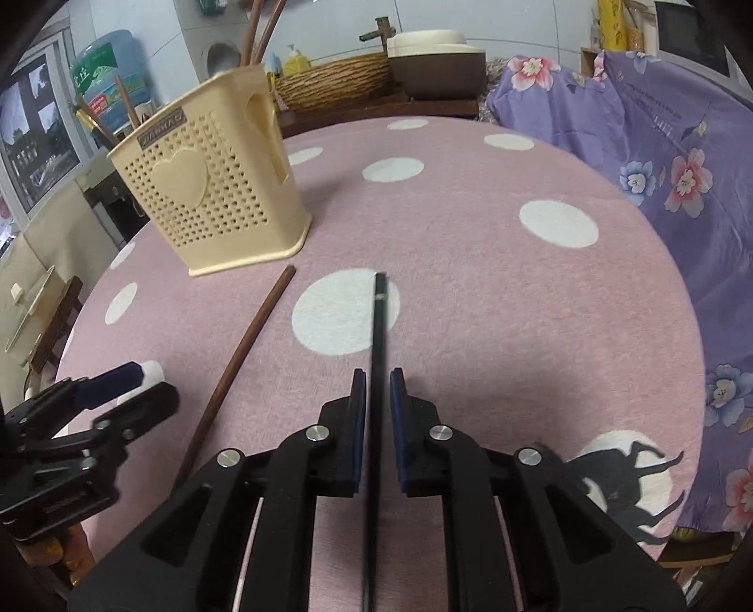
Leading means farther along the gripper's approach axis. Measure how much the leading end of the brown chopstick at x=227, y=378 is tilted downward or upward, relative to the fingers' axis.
Upward by 40°
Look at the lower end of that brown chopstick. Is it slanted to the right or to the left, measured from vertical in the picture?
To the left
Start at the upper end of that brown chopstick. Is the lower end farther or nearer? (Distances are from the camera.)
Nearer
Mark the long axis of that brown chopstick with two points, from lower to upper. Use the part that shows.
x=176, y=493 and x=293, y=266
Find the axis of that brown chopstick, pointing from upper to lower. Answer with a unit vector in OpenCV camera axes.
(-0.31, 0.78, -0.54)
